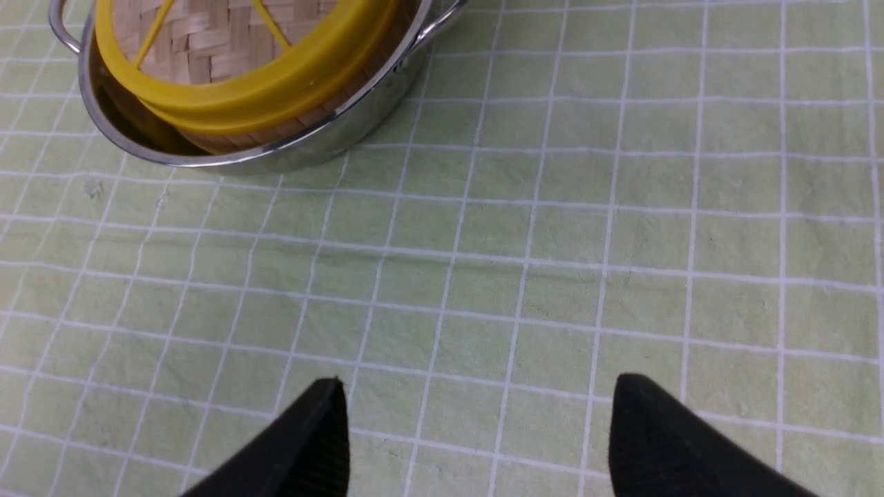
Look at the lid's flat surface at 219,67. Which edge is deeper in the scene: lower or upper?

upper

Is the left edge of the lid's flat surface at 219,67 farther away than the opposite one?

yes

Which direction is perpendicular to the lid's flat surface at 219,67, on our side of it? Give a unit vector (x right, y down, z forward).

x=-0.25, y=-0.33, z=-0.91

